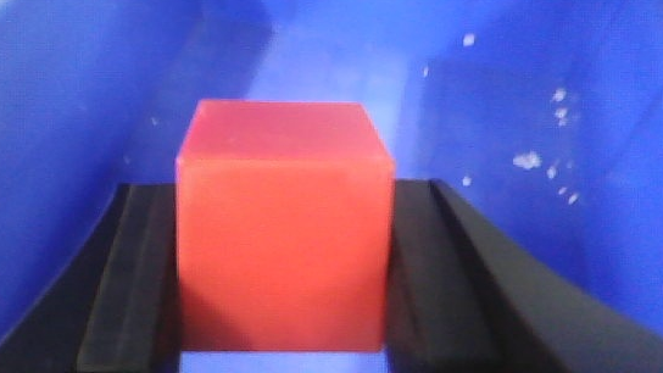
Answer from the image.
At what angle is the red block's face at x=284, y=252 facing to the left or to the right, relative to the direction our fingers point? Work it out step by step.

Normal (right, down, forward): x=0.17, y=0.49, z=-0.86
Fingers: x=-0.09, y=-0.54, z=0.84
Result: Right by 5 degrees

